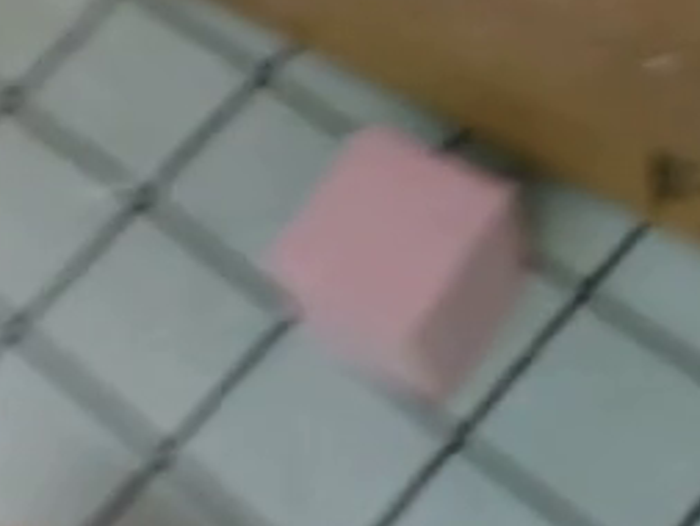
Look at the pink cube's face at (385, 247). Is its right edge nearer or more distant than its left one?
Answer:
nearer
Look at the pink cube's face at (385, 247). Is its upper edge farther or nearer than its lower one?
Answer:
farther
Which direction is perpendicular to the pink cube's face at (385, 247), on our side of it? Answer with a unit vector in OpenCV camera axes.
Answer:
[-0.23, -0.48, -0.84]
